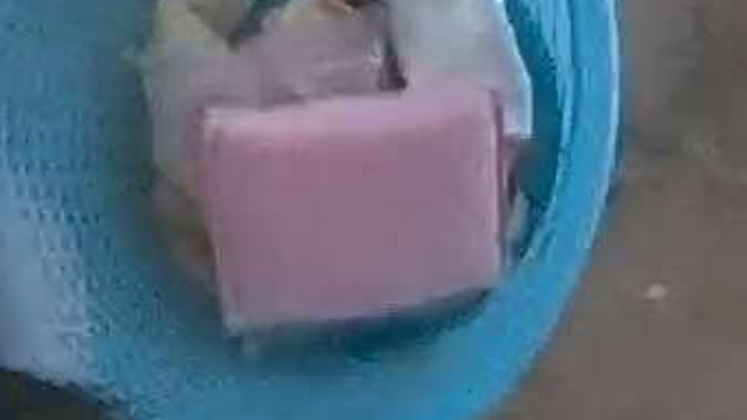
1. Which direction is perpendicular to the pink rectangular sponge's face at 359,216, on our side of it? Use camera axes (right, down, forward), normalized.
(0.20, 0.56, -0.80)
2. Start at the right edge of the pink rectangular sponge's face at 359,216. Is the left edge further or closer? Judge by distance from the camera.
closer
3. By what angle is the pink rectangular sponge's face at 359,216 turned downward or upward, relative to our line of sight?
downward by 35°
